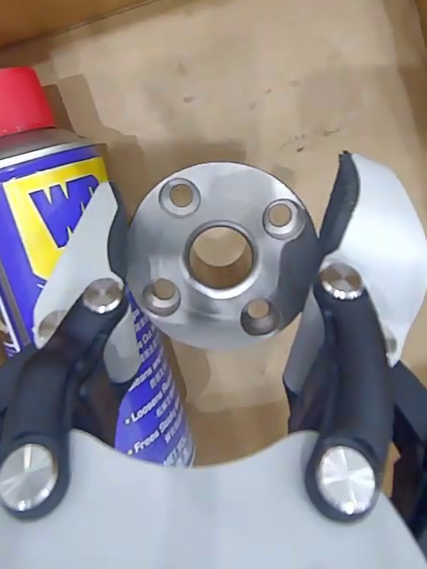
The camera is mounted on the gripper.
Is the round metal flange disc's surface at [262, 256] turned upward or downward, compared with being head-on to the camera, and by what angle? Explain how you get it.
Normal (right, down, forward): x=-0.05, y=0.19, z=-0.98
Result: down by 7 degrees
